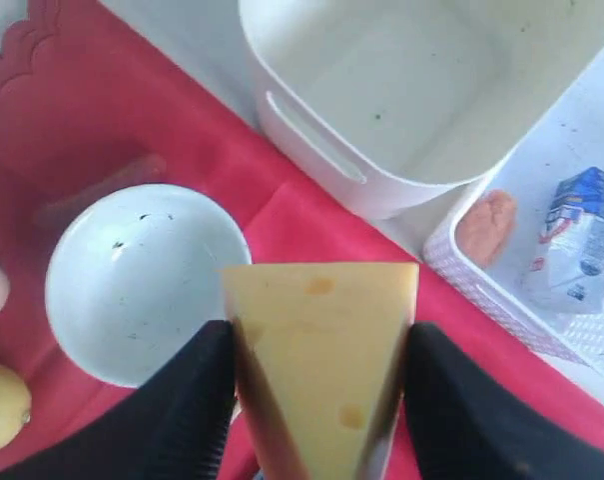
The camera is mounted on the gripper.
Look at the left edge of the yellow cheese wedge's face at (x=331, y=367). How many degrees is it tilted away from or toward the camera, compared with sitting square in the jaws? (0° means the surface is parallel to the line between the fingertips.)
away from the camera by 3°
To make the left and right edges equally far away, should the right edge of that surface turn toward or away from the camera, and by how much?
0°
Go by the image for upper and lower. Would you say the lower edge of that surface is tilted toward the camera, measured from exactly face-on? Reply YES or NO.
YES
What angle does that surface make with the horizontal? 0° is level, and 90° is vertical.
24°
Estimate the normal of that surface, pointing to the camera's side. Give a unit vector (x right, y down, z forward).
(-0.05, -0.55, -0.83)
